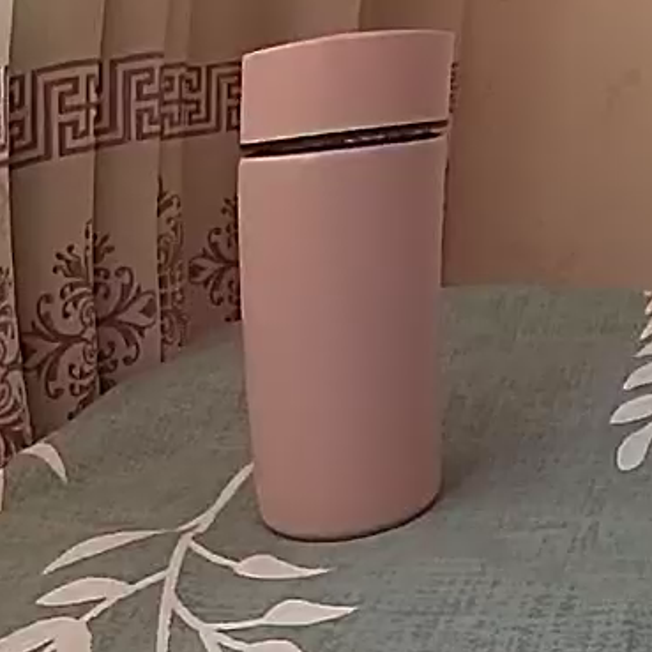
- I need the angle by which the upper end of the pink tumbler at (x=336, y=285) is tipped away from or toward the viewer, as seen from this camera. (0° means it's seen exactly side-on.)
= Toward the viewer by 12°.
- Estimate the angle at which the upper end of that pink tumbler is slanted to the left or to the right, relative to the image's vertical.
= To the left by 3°.
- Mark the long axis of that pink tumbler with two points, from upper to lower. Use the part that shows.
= (x=334, y=34) and (x=359, y=538)
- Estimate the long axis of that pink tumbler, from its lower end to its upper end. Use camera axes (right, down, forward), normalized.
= x=-0.12, y=-0.96, z=-0.24
